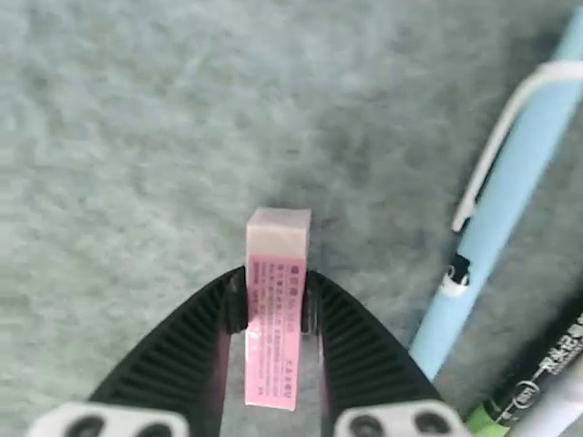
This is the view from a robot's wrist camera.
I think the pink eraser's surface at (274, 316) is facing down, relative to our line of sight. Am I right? yes
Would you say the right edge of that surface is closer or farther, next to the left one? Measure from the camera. closer
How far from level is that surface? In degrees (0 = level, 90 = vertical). 4 degrees
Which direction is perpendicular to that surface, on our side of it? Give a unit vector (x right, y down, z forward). (-0.12, 0.40, -0.91)
